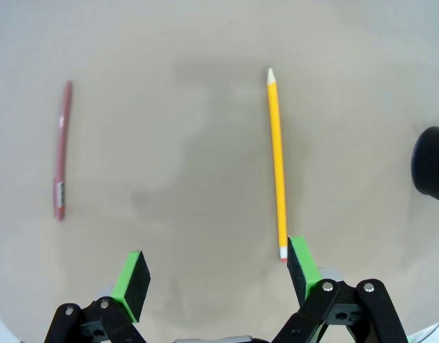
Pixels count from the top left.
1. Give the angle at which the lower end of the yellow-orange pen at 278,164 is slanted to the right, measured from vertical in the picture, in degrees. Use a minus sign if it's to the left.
4
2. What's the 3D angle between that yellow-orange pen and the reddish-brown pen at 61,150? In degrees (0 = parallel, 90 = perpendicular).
19 deg
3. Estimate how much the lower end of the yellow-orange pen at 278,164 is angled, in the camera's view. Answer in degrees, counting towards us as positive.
-15
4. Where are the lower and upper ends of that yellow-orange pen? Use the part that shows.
282,261 and 268,67
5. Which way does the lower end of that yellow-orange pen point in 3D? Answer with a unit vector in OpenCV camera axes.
[0.12, 0.97, 0.23]
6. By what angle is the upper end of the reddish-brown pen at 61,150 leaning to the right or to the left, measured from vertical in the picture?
4 deg to the right
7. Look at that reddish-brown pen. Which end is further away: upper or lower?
the lower end
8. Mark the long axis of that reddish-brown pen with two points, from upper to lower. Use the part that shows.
69,81 and 59,221
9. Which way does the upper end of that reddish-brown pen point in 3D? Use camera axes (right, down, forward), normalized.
[0.21, -0.95, -0.21]
